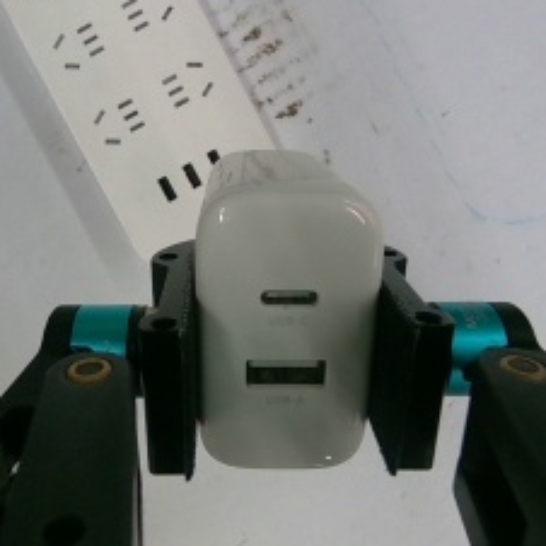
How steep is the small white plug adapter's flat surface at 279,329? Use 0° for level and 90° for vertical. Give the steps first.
Normal (right, down, forward): [0.09, 0.31, -0.94]
Up: [0.09, 0.11, -0.99]
Result: 12°
